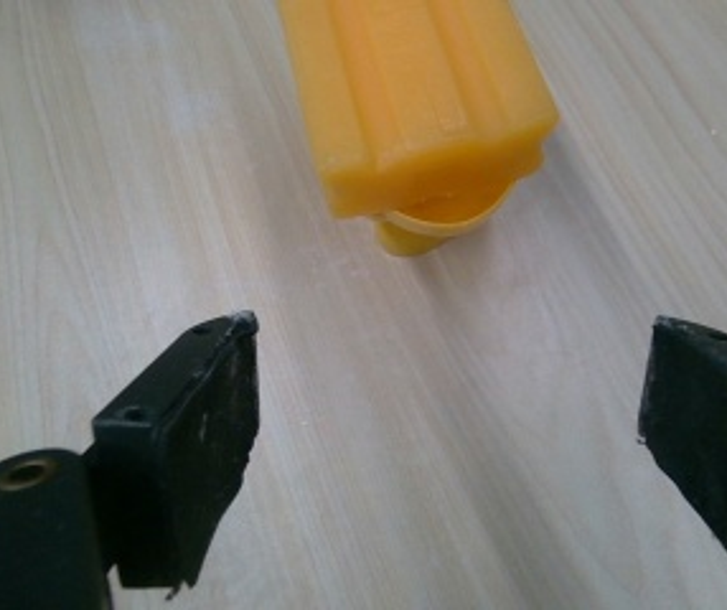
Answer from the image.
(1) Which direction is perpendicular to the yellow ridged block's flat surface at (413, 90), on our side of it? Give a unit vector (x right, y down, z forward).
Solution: x=-0.09, y=-0.32, z=-0.94
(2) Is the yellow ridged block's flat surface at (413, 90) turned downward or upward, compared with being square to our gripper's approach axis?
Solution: upward
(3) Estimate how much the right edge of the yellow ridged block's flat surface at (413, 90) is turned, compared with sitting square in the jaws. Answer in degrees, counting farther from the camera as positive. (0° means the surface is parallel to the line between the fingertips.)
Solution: -2
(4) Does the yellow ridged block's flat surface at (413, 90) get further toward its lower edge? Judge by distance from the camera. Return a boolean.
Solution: false
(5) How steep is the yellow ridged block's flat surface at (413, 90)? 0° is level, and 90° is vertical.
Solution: 2°
